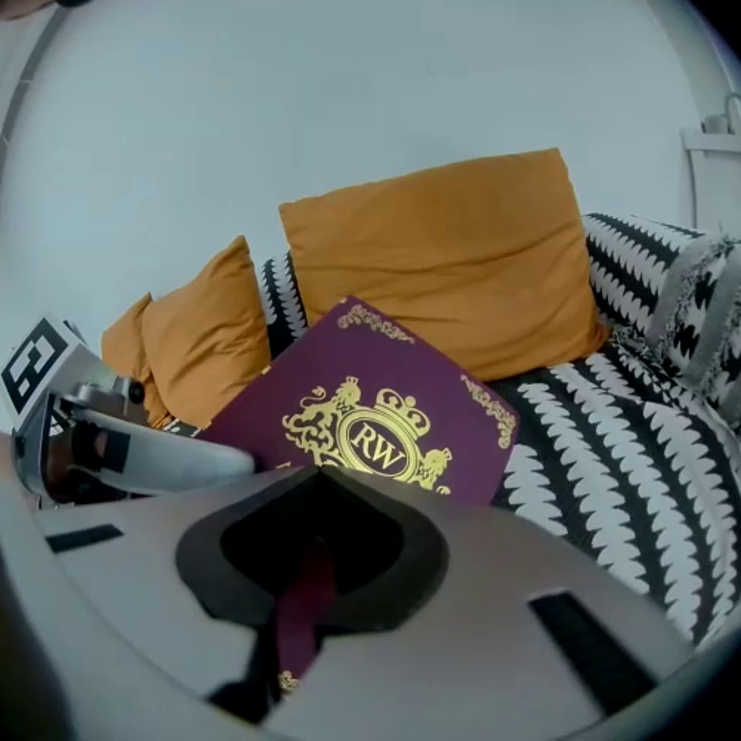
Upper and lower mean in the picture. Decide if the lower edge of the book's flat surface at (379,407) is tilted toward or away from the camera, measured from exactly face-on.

Toward the camera

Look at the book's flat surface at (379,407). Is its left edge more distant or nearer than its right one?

Nearer

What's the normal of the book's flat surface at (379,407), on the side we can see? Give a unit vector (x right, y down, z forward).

(0.20, -0.39, -0.90)

